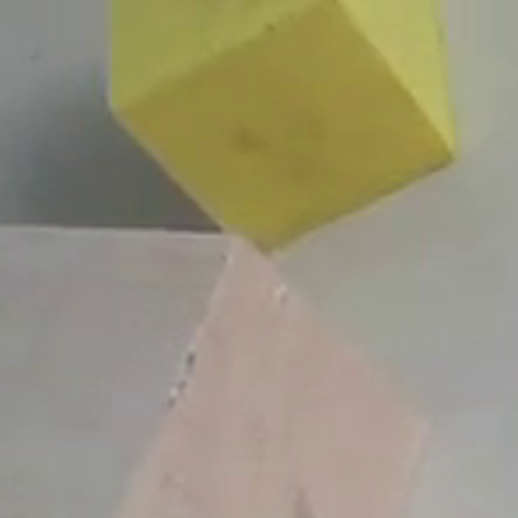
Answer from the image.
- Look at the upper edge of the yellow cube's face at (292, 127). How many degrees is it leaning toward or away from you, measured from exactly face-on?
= Toward me by 46°
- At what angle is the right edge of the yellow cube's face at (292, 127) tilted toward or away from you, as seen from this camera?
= Away from me by 3°
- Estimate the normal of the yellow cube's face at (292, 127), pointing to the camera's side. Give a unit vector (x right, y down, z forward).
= x=0.03, y=0.76, z=-0.65
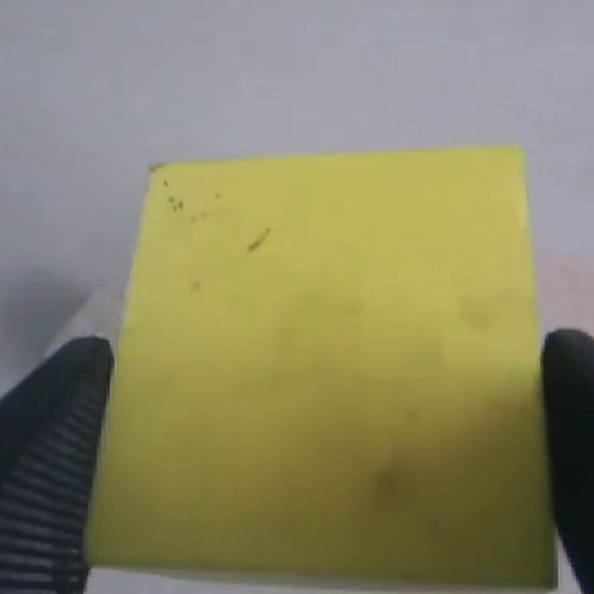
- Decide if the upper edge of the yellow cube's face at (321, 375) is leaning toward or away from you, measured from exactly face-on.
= Away from me
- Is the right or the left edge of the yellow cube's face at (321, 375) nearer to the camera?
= The right edge
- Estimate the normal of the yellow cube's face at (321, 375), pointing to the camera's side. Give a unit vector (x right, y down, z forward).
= x=-0.23, y=-0.38, z=-0.90
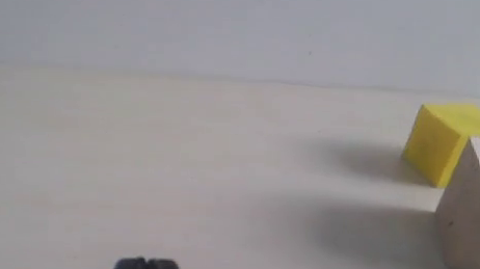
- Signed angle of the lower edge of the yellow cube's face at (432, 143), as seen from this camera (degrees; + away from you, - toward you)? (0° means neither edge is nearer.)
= 3
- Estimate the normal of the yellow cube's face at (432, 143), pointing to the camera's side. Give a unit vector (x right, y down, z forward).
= x=-0.93, y=0.04, z=-0.36
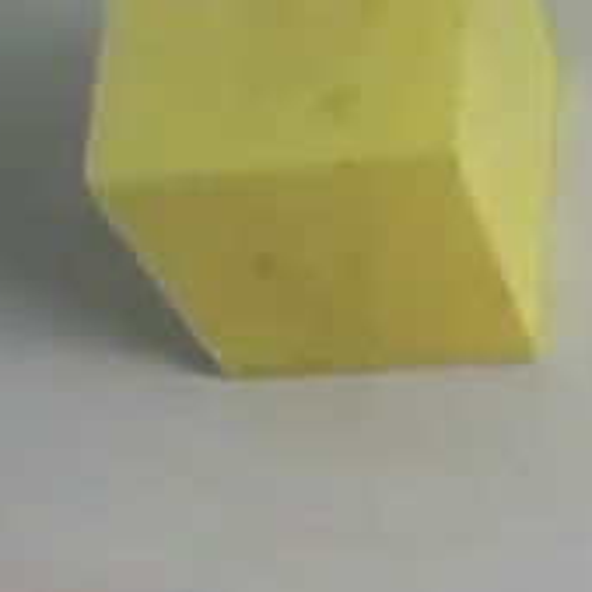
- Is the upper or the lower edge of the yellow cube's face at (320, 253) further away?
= The lower edge
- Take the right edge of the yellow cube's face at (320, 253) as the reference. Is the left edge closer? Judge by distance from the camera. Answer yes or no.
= No
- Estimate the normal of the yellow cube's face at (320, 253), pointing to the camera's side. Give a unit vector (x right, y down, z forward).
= x=-0.12, y=0.84, z=-0.53
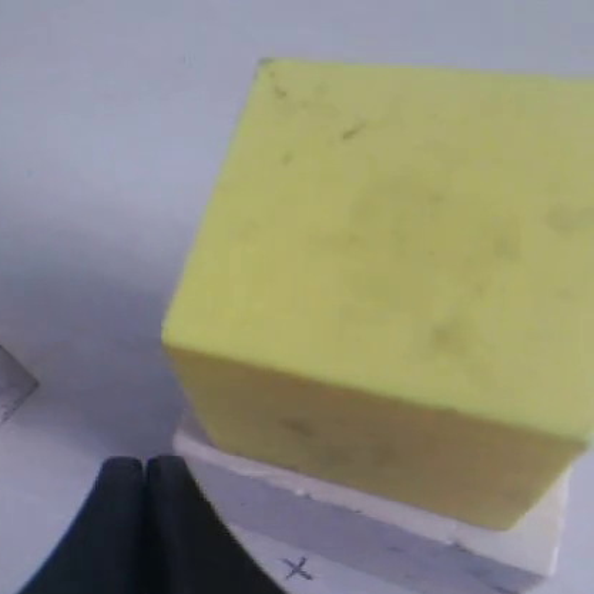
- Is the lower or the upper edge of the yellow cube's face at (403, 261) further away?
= The upper edge
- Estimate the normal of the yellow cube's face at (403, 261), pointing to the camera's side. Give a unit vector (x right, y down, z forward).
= x=-0.06, y=-0.44, z=-0.90
